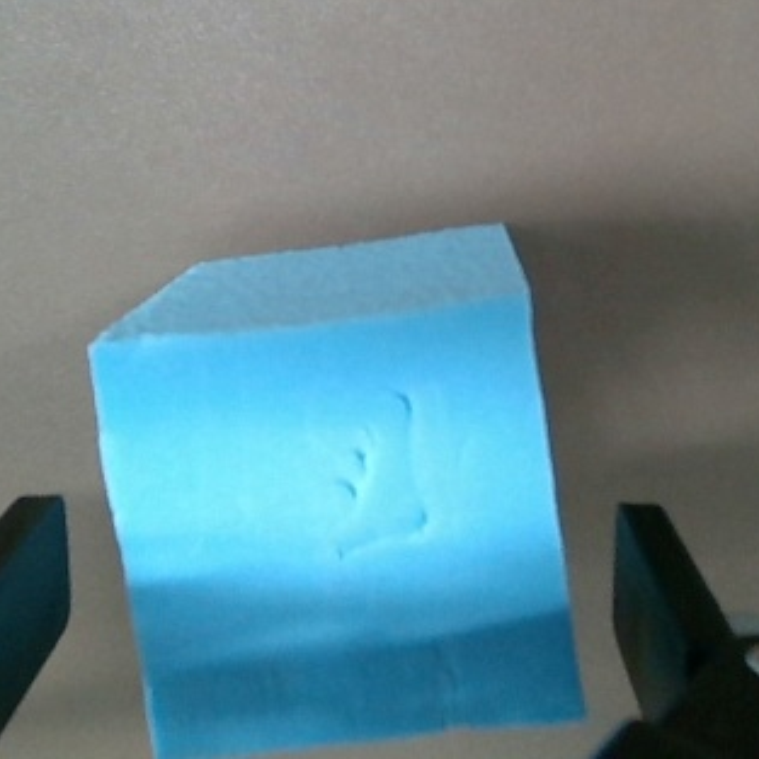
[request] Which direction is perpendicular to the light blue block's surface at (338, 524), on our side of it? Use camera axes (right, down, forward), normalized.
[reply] x=-0.06, y=0.24, z=-0.97
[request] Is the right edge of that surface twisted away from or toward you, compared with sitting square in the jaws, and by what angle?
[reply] 2 degrees toward.
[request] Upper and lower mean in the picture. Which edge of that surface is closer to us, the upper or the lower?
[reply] Upper.
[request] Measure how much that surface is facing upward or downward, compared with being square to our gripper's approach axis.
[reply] 5 degrees up.
